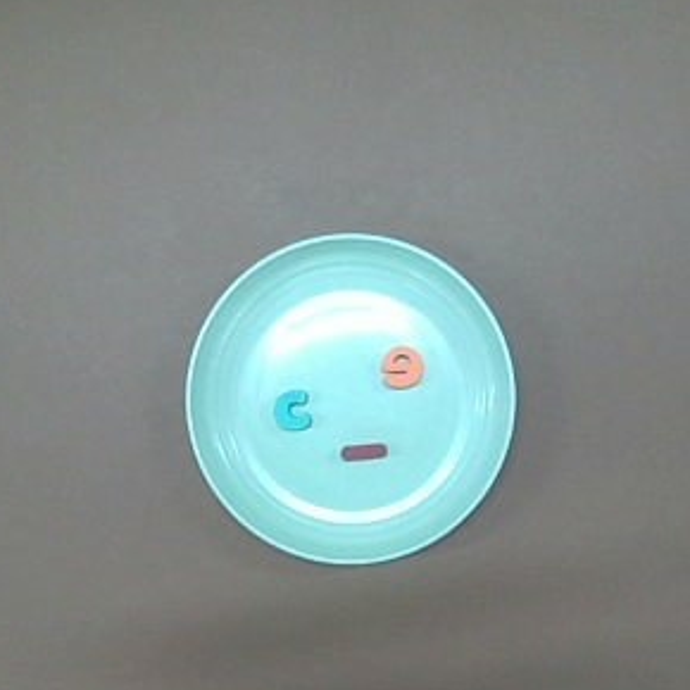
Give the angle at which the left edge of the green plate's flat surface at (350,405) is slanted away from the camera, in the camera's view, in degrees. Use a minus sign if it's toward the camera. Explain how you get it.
Normal (right, down, forward): [-0.02, -0.05, -1.00]
Result: 1

